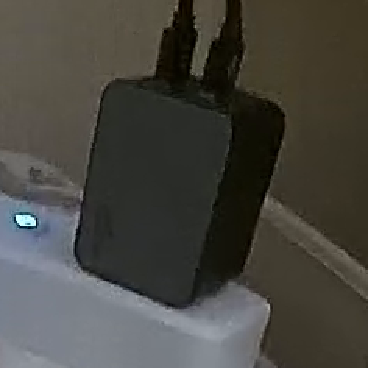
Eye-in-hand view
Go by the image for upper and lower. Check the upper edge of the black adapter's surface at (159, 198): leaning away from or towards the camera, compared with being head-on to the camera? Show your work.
Normal (right, down, forward): [-0.40, 0.18, -0.90]
Result: Towards
